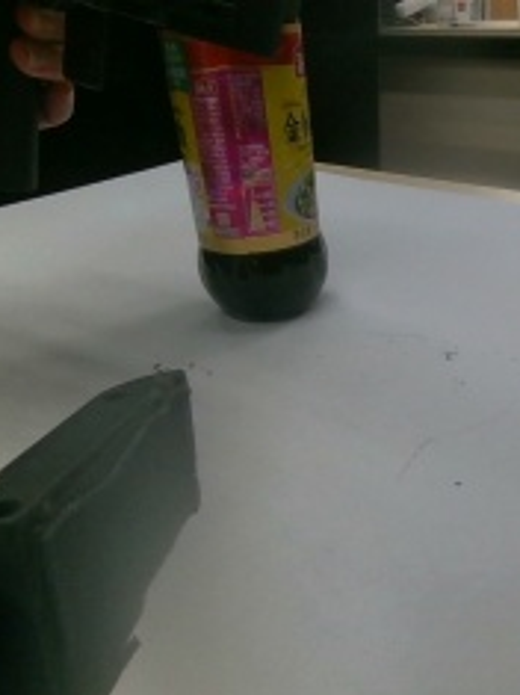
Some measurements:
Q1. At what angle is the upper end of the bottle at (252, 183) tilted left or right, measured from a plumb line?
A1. 0 degrees

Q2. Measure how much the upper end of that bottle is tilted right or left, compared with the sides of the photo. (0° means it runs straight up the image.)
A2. 8 degrees left

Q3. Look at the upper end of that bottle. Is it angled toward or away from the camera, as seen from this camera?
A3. toward

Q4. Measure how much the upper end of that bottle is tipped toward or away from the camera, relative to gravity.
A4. 0 degrees

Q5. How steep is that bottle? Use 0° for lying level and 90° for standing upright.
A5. 89 degrees

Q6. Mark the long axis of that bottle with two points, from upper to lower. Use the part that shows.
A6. (229, 28) and (273, 320)

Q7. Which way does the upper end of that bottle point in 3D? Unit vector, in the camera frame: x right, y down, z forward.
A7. x=-0.14, y=-0.88, z=-0.45

